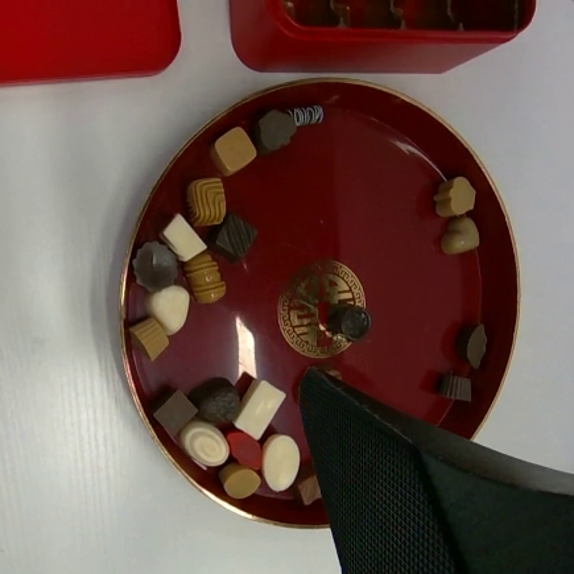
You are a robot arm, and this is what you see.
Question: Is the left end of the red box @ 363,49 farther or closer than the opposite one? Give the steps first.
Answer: Ends: left 227,49; right 523,48
Axis, right to left (right, down, forward): (-0.89, 0.09, -0.44)
Result: Closer.

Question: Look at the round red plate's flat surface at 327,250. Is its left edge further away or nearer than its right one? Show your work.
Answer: Normal (right, down, forward): (0.47, 0.03, -0.88)
Result: Nearer.

